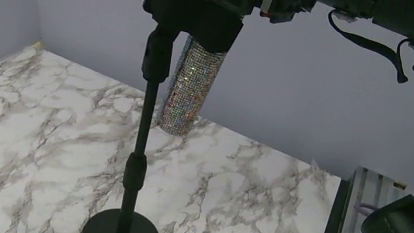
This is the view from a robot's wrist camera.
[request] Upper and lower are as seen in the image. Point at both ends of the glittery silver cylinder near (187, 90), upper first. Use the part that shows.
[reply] (208, 44) and (168, 133)
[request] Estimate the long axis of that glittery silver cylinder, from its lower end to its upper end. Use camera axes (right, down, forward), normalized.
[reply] x=0.41, y=-0.80, z=-0.44
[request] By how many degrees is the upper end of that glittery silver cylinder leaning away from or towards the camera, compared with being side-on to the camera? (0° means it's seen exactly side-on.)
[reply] 24° towards the camera.
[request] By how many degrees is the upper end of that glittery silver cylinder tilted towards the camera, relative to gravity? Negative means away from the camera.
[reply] -3
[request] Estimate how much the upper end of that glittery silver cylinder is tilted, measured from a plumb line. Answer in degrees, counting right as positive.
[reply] 9
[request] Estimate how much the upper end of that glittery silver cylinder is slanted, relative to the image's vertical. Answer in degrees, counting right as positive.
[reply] 24
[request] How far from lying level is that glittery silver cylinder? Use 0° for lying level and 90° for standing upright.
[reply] 80°.
